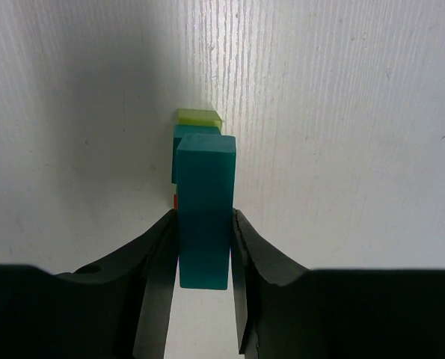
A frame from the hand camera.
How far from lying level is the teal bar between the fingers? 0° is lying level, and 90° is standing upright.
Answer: 3°.
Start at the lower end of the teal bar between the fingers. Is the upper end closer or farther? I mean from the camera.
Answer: Closer.
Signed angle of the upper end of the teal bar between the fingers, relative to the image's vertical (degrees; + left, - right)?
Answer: -4
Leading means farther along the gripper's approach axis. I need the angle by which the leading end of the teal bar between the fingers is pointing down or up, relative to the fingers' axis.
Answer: 62° up.
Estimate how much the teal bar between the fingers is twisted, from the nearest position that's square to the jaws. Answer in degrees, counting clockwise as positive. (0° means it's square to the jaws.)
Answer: 5
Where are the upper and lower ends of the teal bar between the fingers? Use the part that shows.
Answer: (210, 135) and (198, 288)
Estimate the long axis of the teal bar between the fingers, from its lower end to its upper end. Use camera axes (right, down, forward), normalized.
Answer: (0.09, -0.92, -0.38)
